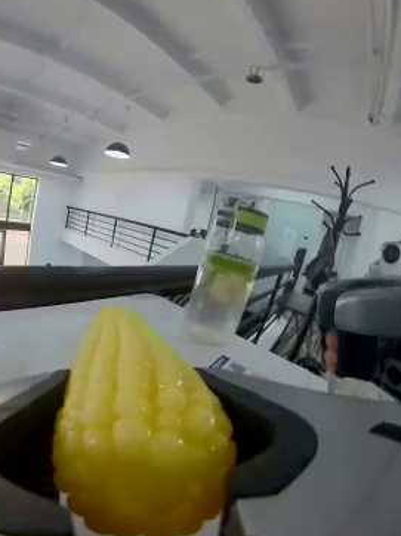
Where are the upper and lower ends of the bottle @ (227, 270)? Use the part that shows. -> (246, 195) and (204, 343)
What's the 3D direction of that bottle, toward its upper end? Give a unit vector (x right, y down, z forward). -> x=0.26, y=-0.96, z=-0.14
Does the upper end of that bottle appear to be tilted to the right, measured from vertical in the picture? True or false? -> True.
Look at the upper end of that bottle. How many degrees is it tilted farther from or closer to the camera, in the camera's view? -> Closer to the camera by 8 deg.
